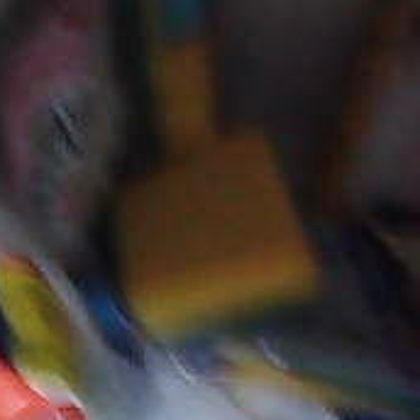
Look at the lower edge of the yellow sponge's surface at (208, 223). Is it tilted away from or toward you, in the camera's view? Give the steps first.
Normal (right, down, forward): x=-0.27, y=-0.75, z=-0.61
Result: toward
